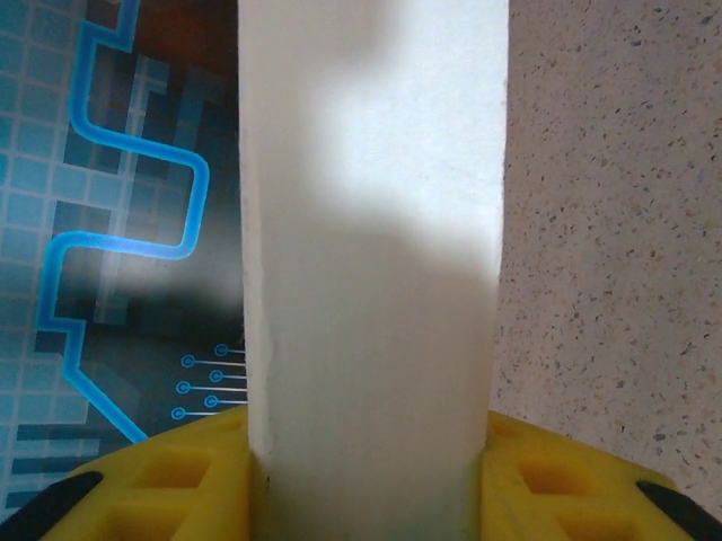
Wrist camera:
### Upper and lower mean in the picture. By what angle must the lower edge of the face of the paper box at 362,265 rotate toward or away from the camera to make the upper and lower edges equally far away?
turn it 4 deg toward the camera

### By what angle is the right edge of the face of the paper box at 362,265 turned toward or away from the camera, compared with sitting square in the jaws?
4 deg away from the camera

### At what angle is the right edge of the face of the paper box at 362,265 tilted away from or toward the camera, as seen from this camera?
3 deg away from the camera

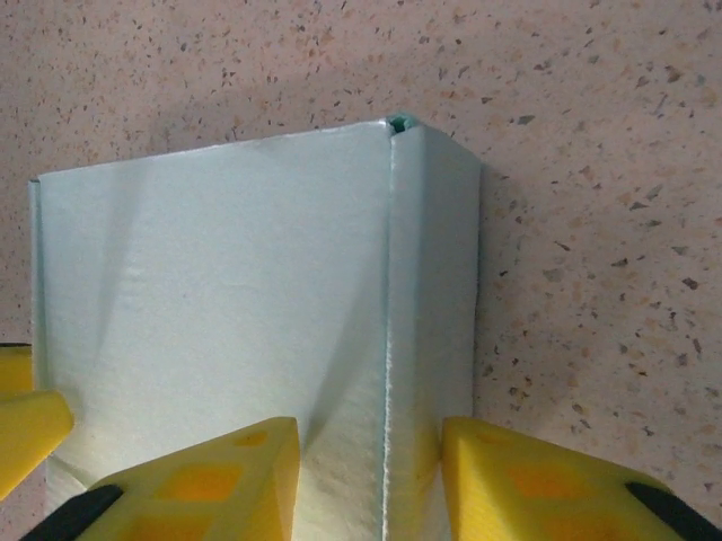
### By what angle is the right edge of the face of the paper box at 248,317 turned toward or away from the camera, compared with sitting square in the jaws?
30 deg toward the camera

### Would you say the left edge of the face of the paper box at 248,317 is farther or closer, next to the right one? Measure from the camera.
farther

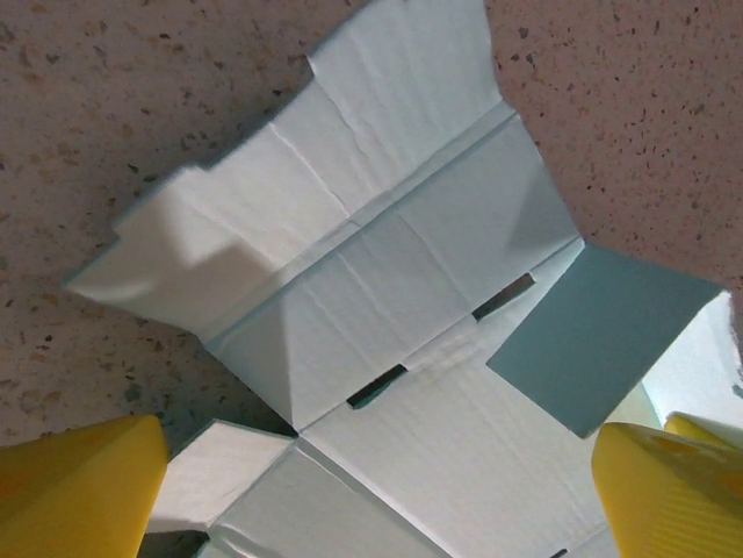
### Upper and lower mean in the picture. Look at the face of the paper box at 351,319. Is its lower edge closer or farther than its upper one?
farther

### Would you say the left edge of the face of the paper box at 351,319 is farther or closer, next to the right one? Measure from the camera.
closer

